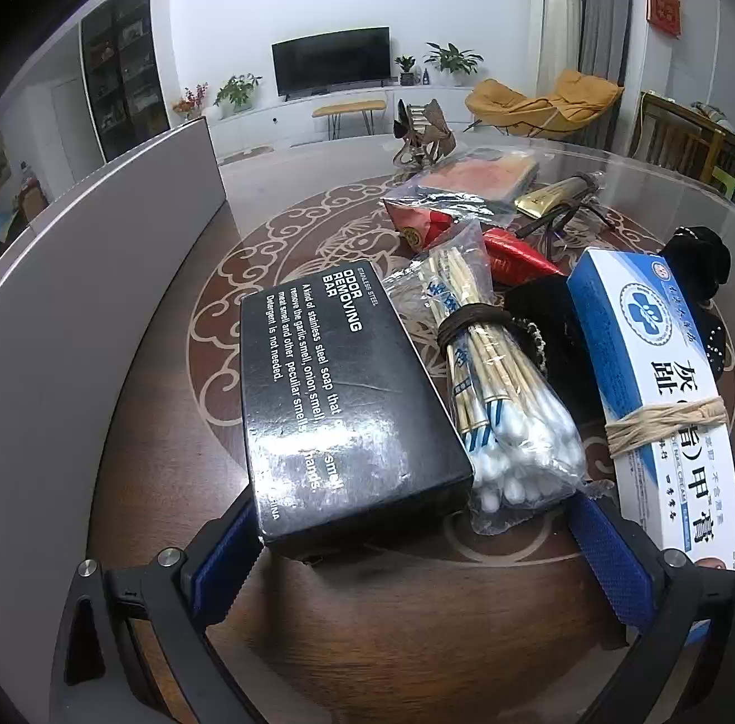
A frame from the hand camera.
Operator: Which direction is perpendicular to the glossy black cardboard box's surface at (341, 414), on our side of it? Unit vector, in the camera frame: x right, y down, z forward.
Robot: x=-0.14, y=-0.63, z=-0.76
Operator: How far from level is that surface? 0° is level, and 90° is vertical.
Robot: 1°.
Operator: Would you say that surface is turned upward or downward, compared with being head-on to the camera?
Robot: Up.
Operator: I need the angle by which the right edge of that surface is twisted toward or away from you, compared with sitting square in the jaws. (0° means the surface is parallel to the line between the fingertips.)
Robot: 2° toward.
